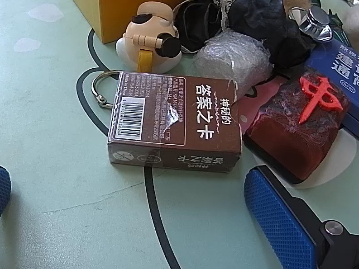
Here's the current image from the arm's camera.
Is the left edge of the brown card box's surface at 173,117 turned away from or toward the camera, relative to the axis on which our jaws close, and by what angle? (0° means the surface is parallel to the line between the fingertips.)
Away from the camera by 3°.
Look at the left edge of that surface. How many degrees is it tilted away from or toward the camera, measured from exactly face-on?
Toward the camera by 7°.
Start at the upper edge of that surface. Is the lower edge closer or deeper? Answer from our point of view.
Closer.
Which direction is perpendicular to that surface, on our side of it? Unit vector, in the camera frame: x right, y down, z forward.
[0.13, -0.46, -0.88]
